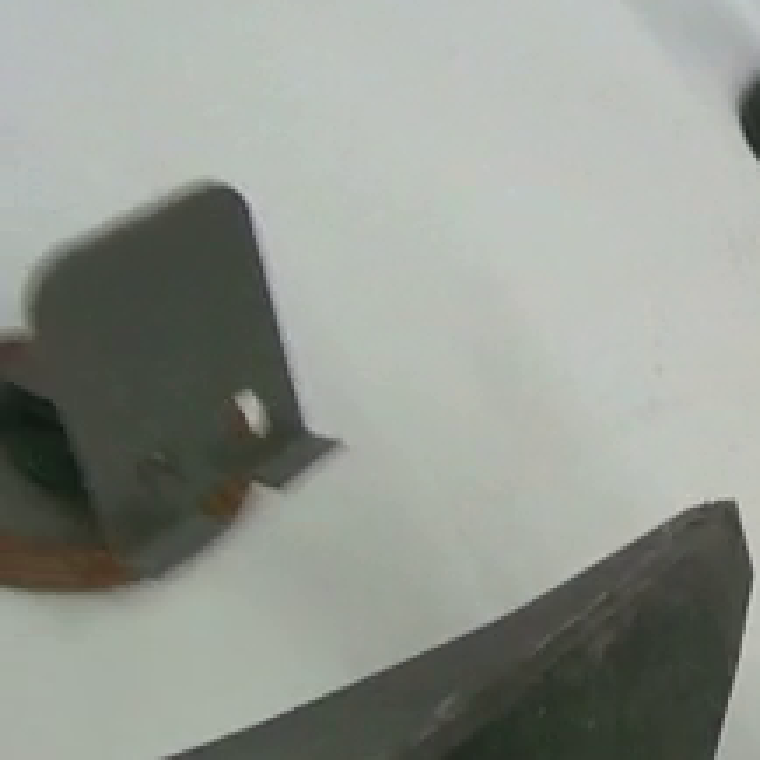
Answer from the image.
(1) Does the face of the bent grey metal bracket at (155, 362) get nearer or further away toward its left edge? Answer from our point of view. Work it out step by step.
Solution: Normal (right, down, forward): x=0.75, y=0.27, z=-0.61
Result: nearer
